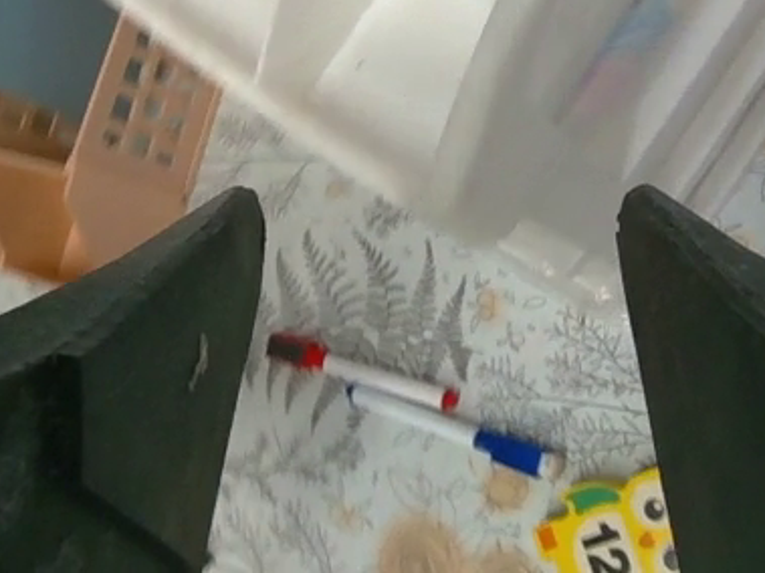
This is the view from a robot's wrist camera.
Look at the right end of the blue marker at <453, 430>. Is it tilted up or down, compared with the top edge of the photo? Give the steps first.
Ends: right <563, 471>; left <346, 390>
Result: Down.
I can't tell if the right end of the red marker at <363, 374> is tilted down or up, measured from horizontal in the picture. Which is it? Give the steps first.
Ends: right <457, 406>; left <269, 341>
Result: Down.
